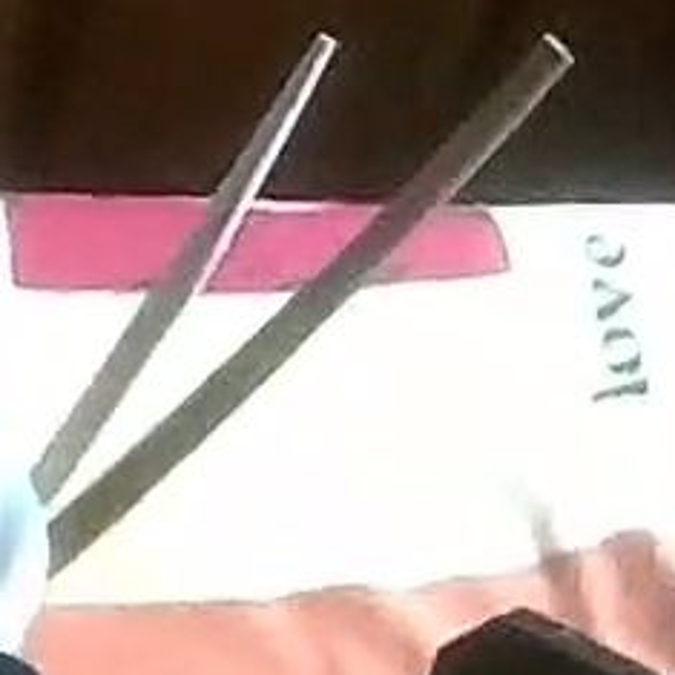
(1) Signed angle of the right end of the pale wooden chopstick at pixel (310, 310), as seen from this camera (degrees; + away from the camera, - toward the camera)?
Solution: -8
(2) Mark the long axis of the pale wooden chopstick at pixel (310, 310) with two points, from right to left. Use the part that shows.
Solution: (563, 46) and (41, 559)
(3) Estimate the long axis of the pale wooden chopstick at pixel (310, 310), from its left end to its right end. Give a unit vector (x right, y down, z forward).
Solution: [0.73, -0.67, -0.13]
